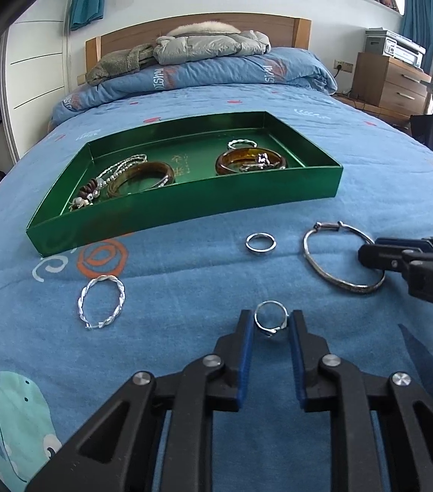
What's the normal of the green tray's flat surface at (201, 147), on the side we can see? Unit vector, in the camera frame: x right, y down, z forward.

(-0.10, -0.74, -0.66)

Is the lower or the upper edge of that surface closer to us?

The lower edge.

